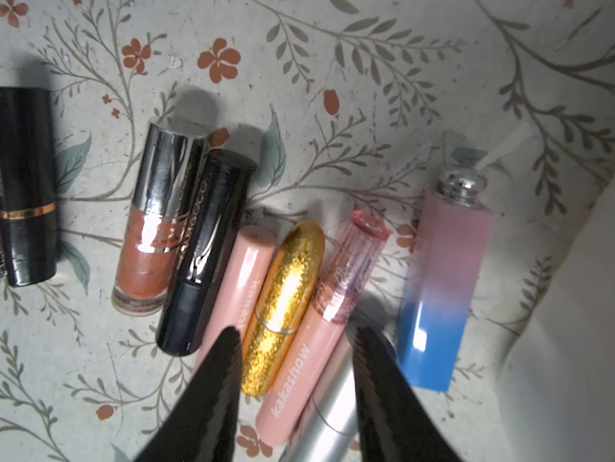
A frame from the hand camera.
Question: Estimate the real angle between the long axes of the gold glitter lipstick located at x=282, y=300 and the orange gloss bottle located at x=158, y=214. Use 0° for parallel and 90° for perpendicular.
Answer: 2°

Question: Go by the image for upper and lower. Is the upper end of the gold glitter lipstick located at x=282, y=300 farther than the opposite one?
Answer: no

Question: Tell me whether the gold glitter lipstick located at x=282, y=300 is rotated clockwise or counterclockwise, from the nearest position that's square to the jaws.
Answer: CW

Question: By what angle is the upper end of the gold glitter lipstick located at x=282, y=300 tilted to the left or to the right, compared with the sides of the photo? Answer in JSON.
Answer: {"direction": "right", "degrees": 20}

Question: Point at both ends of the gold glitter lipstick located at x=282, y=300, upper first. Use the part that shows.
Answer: x=311, y=220 and x=248, y=396

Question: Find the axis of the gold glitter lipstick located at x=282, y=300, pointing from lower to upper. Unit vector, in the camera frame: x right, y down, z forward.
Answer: (0.34, -0.87, -0.37)

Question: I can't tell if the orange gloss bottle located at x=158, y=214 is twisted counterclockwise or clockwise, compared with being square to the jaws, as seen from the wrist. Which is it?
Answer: CW

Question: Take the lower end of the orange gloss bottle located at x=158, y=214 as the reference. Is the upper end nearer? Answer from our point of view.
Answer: yes

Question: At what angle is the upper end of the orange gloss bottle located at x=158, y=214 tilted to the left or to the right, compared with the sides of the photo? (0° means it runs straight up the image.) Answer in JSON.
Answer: {"direction": "right", "degrees": 15}

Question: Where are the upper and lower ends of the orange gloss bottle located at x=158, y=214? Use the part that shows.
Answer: x=182, y=127 and x=131, y=313

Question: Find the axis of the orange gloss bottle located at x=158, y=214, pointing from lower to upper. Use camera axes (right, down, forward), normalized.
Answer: (0.33, -0.88, -0.33)

